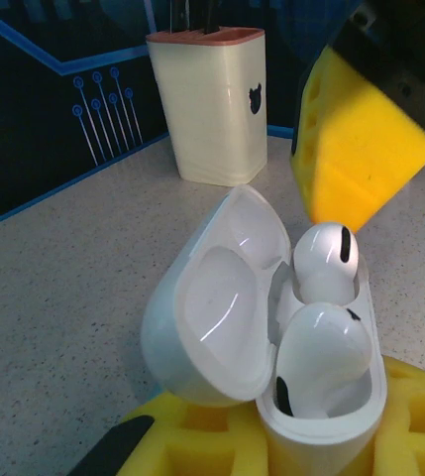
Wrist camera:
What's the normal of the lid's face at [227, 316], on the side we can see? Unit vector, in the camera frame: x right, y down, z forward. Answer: (0.67, -0.57, -0.47)
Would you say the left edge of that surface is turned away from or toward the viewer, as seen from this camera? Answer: Toward the viewer
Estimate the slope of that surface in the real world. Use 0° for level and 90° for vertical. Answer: 50 deg
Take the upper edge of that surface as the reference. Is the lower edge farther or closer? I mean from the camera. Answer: Closer
